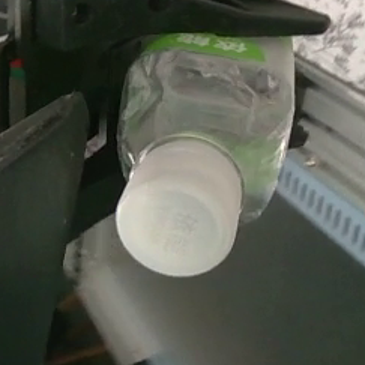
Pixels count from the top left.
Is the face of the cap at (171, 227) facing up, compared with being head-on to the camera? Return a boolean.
false
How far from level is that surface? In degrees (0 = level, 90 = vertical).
47 degrees
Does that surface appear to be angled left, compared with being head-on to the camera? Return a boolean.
true
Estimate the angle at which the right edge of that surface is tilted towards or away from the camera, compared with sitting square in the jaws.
towards the camera by 8 degrees
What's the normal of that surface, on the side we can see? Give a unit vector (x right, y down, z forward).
x=-0.21, y=0.44, z=-0.87
